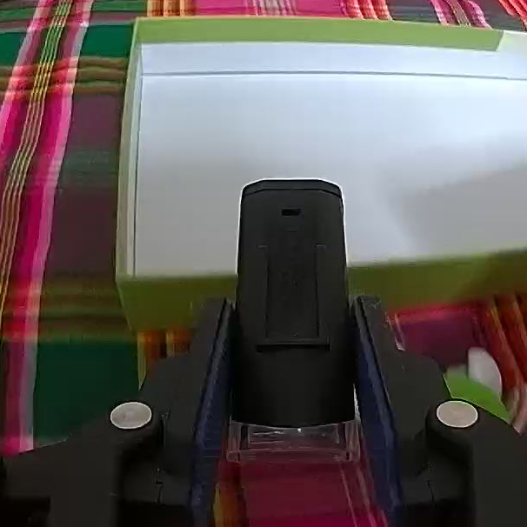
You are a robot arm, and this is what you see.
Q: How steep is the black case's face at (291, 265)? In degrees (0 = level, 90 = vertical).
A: 7°
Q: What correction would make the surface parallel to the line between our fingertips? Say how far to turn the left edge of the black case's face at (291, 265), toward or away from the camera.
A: 0°
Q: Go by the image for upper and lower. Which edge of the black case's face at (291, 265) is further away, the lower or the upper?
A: upper
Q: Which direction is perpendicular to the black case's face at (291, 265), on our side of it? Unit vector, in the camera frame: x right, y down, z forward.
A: (-0.03, -0.50, -0.86)
